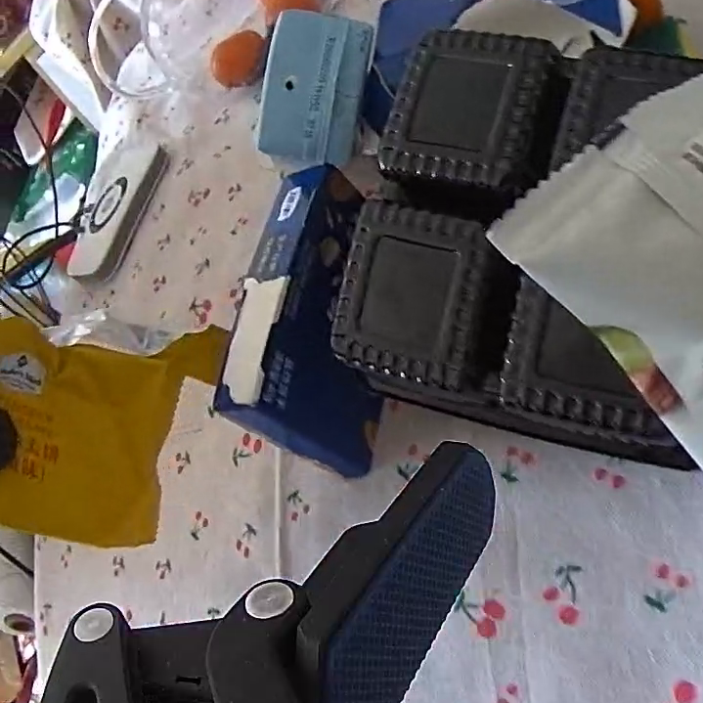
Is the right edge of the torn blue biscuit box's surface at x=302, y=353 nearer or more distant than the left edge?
more distant
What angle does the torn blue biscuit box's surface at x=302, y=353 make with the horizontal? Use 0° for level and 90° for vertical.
87 deg
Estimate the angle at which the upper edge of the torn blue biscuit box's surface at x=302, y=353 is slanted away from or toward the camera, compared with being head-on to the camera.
0 deg
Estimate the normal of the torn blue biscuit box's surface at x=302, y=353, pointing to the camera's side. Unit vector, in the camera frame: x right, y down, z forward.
x=0.70, y=0.00, z=-0.72
